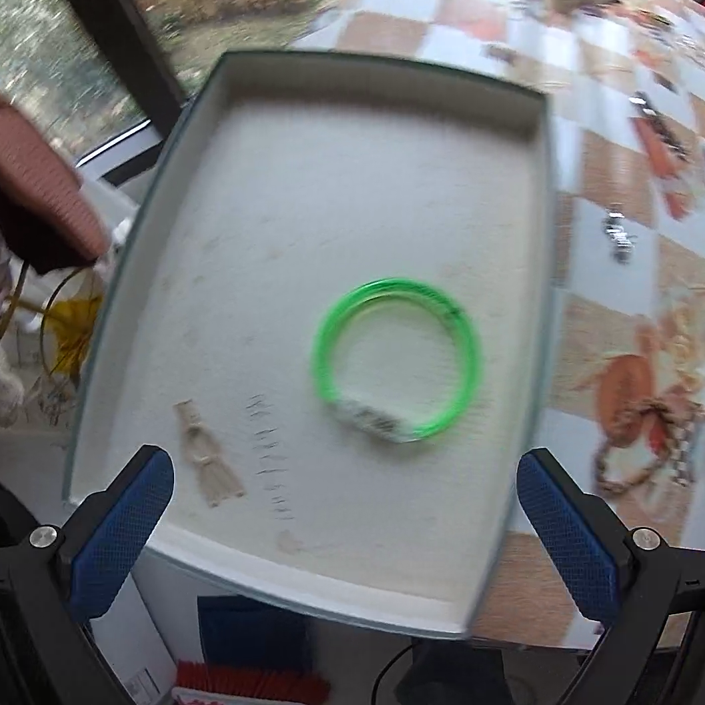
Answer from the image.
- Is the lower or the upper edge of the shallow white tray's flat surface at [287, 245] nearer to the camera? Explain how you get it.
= Normal (right, down, forward): [-0.05, -0.17, -0.98]
Result: lower
